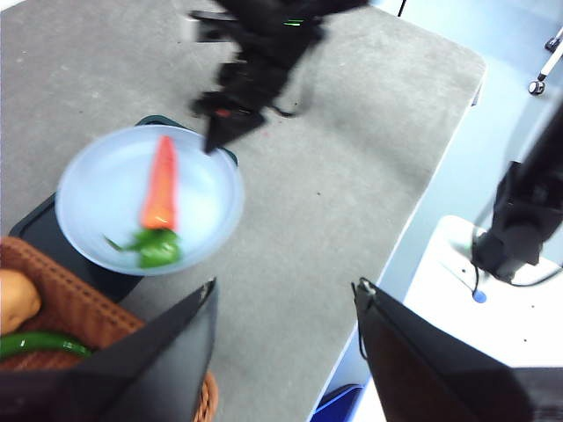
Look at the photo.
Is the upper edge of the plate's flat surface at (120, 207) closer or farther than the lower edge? Farther.
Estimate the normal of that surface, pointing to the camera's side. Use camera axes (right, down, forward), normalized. [0.12, -0.58, -0.80]
